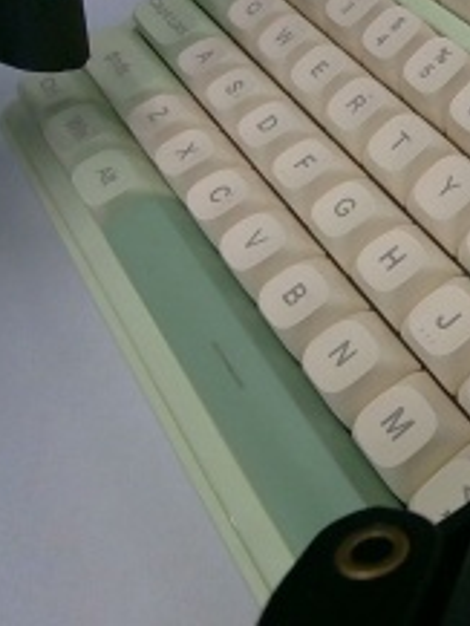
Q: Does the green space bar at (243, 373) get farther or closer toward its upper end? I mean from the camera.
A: Farther.
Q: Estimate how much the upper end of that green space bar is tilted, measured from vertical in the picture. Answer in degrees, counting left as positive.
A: 31
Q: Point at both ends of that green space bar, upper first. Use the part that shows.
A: (134, 194) and (345, 539)
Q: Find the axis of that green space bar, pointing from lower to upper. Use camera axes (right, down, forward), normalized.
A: (-0.37, -0.64, 0.67)
